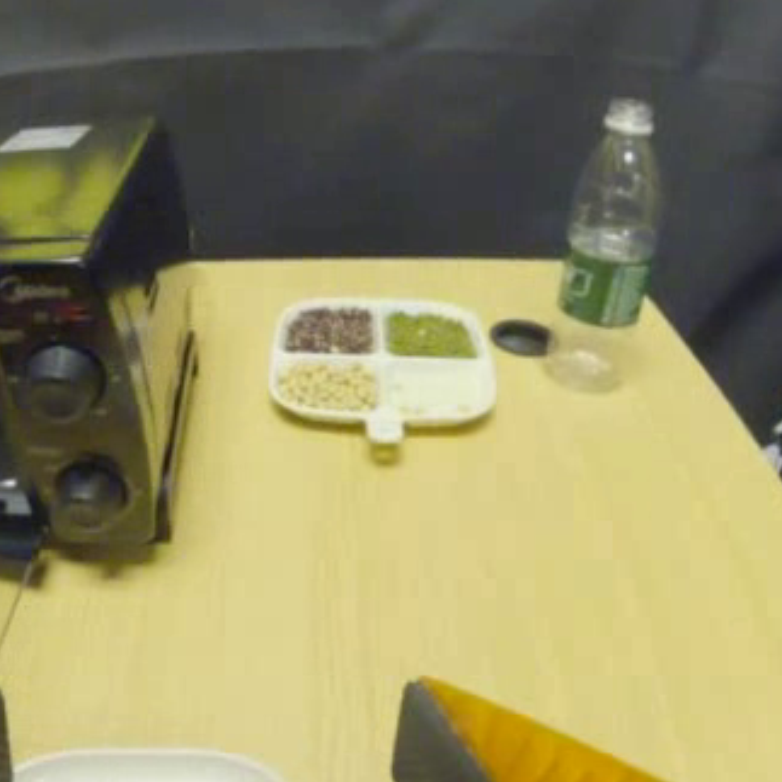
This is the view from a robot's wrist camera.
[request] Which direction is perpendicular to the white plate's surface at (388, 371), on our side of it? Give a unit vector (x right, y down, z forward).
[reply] x=0.07, y=-0.77, z=-0.64
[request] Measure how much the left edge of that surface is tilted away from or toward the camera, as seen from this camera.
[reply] 6 deg toward.
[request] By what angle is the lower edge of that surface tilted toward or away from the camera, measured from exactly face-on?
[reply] 52 deg toward.
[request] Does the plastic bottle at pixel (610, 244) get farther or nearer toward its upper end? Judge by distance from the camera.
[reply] Nearer.
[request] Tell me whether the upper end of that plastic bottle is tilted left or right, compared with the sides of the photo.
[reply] Right.
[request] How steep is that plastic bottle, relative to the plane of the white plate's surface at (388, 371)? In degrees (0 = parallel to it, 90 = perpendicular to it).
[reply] 74 deg.
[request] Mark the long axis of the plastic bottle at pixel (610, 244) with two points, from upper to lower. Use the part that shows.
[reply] (626, 98) and (582, 389)
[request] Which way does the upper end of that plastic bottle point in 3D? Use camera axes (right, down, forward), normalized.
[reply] x=0.11, y=-0.91, z=-0.40
